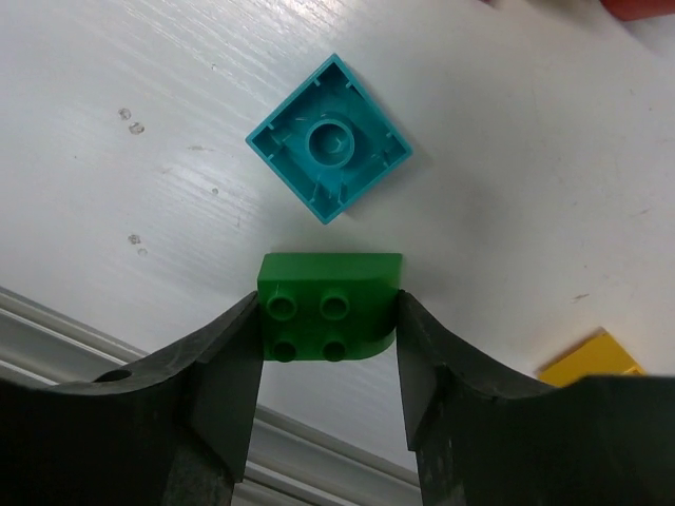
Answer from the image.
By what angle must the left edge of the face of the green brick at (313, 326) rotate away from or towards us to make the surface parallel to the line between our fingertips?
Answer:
Turn it 5 deg away from us
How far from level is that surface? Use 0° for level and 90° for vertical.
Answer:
6 deg
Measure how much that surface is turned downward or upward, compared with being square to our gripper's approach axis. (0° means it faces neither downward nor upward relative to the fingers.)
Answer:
28 deg up
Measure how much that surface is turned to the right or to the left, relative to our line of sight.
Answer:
0 deg
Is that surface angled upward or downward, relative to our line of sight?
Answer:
Down
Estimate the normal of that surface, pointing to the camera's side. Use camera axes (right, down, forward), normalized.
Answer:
x=0.05, y=0.37, z=-0.93
